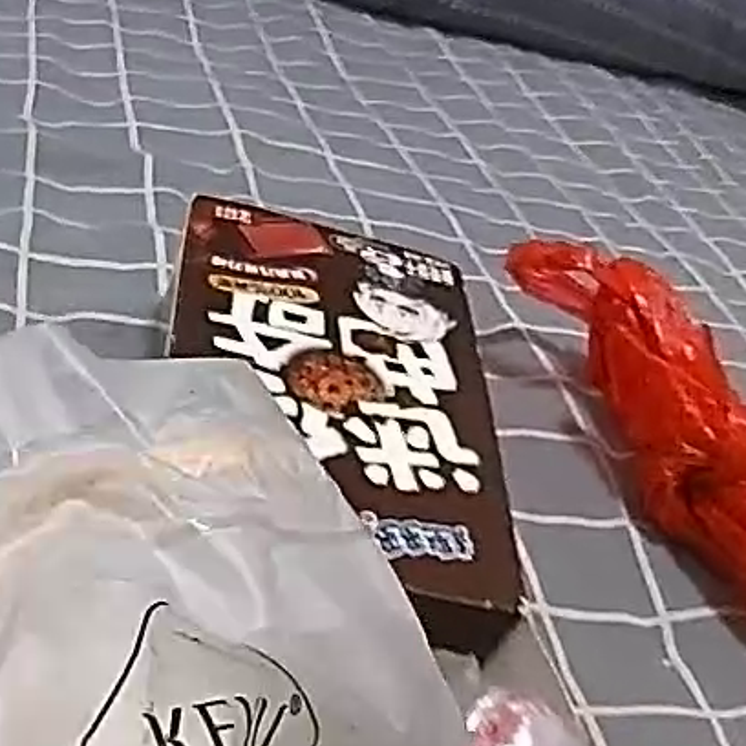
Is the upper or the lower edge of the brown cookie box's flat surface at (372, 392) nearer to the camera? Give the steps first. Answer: Normal (right, down, forward): [0.33, -0.76, -0.56]
Result: The lower edge.
